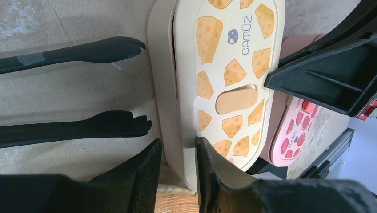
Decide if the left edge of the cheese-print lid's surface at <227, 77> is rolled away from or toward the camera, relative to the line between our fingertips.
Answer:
toward the camera
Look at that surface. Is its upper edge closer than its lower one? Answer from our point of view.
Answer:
yes
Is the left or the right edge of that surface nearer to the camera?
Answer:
the left edge
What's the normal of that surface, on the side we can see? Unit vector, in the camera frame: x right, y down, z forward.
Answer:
[0.46, 0.34, -0.82]
